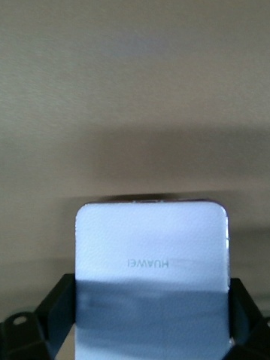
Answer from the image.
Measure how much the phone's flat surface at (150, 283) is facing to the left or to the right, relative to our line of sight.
to the left by 8°
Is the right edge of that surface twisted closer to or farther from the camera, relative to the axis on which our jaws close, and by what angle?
closer to the camera by 4°
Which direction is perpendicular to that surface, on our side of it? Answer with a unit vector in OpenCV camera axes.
x=-0.19, y=-0.13, z=-0.97
